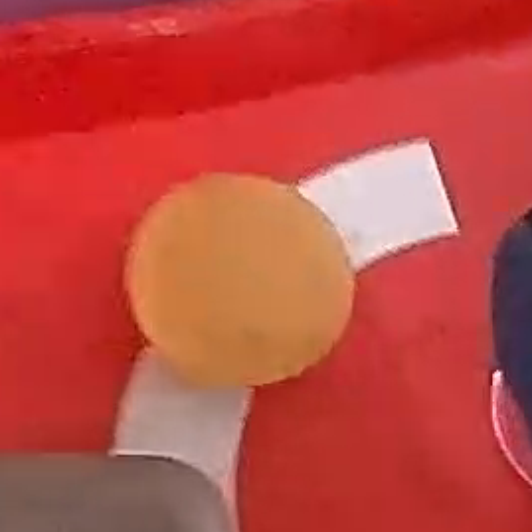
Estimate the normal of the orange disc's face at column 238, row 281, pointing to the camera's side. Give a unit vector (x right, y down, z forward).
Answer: [0.24, -0.29, -0.93]
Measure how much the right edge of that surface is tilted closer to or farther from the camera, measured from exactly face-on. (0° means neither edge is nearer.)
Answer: Farther by 13 deg
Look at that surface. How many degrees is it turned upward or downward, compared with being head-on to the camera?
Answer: Up by 17 deg
